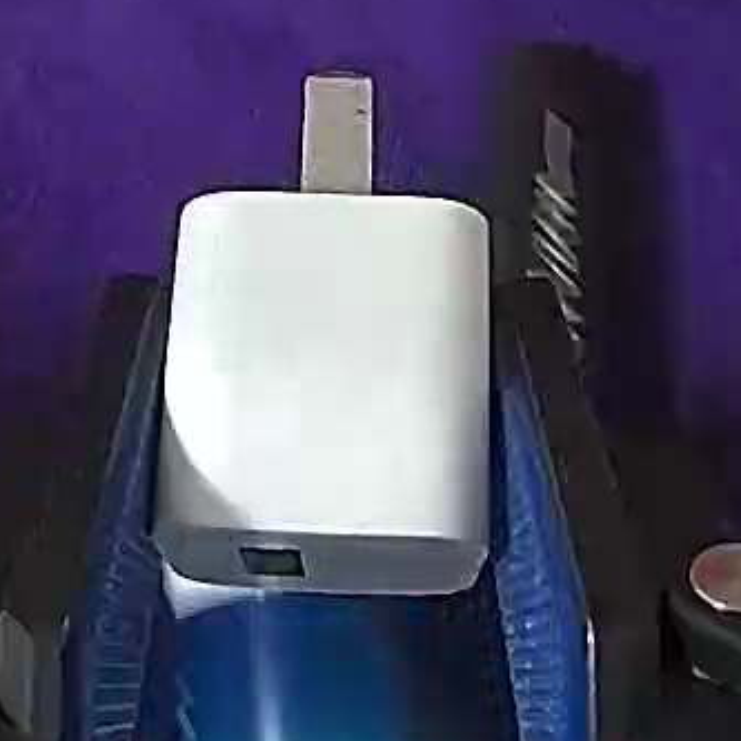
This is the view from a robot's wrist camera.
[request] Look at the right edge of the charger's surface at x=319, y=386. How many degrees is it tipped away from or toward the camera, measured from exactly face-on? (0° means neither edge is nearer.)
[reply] 2 deg toward the camera
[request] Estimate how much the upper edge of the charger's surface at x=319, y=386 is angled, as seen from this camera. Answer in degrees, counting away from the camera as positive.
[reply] 14
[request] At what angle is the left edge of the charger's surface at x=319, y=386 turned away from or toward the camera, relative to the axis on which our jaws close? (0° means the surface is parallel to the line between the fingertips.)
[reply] 2 deg away from the camera
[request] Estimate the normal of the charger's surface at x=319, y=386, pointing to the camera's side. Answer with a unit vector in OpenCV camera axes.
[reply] (0.00, -0.25, -0.97)
